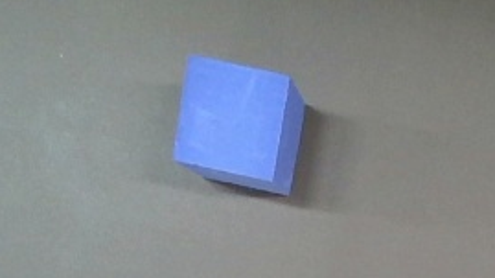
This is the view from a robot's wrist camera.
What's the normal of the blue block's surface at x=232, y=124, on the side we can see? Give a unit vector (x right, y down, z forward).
(-0.18, -0.15, -0.97)

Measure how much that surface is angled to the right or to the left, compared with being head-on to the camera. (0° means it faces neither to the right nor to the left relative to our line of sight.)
Left by 12°

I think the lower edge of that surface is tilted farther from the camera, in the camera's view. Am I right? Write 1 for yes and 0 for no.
0

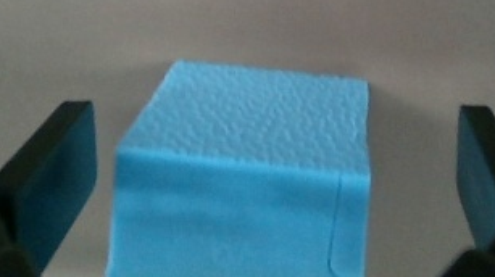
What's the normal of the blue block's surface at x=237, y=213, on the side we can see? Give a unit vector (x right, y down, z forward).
(-0.12, 0.38, -0.92)

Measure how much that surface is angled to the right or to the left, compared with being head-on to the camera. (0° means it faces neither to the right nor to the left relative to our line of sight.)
Left by 9°

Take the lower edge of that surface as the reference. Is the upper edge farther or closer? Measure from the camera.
Closer

